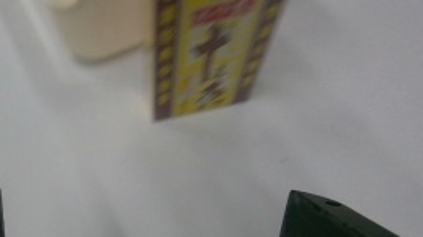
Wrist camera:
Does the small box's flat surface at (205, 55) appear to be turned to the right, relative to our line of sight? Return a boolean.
true
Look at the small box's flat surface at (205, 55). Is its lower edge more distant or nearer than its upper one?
more distant
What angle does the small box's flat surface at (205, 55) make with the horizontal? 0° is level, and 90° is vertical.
86°
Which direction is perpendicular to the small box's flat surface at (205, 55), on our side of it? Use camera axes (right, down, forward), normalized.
(0.30, 0.75, -0.59)
